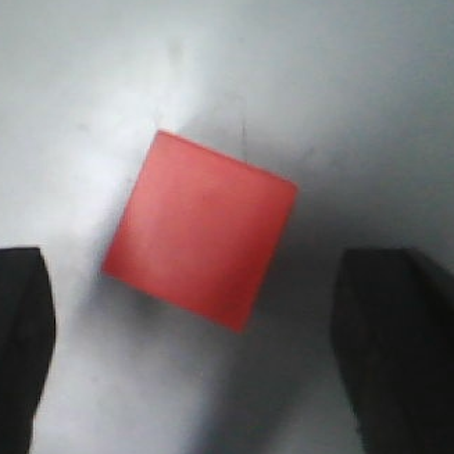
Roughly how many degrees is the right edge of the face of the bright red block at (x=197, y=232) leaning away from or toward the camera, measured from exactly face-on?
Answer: 3° toward the camera
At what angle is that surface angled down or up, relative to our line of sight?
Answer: 2° down
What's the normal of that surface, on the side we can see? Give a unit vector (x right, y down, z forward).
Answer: [-0.01, 0.02, -1.00]
